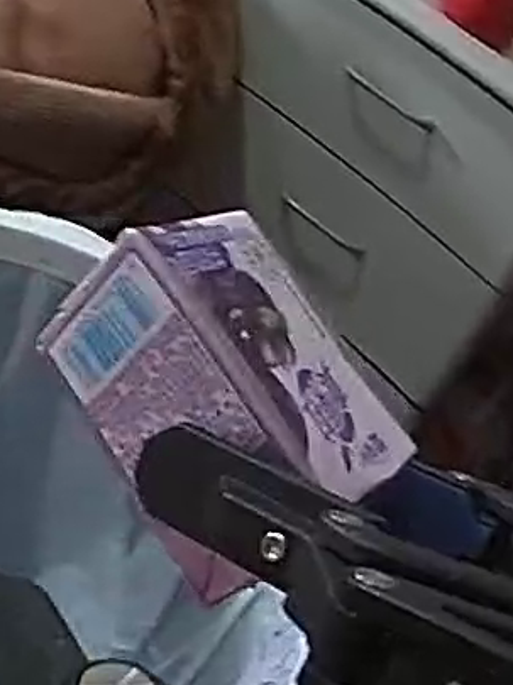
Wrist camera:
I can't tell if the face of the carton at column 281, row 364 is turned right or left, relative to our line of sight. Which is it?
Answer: right
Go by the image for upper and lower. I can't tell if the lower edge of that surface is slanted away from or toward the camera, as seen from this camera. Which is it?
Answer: toward the camera
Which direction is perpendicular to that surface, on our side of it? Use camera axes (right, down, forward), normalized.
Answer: (0.69, -0.58, -0.44)
